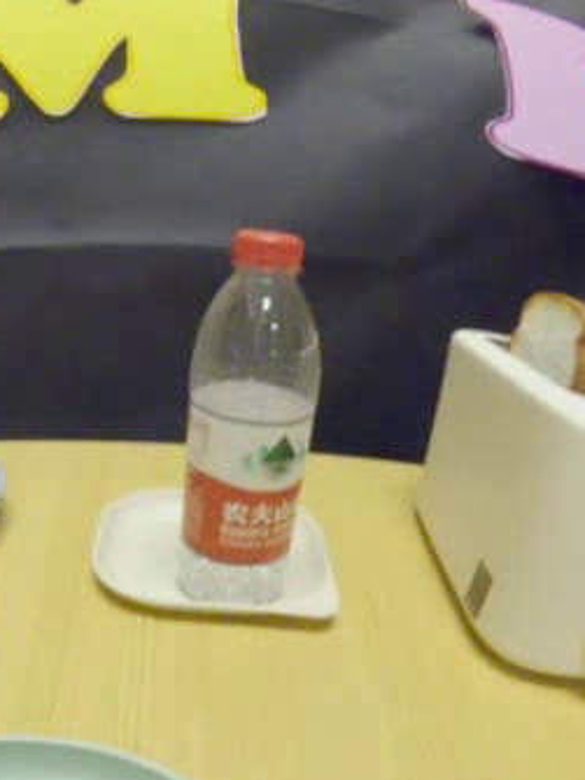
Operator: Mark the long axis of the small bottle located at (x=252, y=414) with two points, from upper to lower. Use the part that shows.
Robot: (x=266, y=230) and (x=229, y=603)
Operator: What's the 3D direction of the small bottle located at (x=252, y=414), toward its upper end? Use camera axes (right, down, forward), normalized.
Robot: [0.12, -0.97, -0.20]
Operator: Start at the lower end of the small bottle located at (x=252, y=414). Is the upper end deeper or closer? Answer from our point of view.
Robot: Closer
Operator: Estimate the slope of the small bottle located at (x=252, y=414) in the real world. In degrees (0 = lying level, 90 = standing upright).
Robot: 87°
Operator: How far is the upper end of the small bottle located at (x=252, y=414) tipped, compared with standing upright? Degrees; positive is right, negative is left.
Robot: -1
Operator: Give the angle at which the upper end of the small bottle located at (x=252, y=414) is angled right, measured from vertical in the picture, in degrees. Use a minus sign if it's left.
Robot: 6
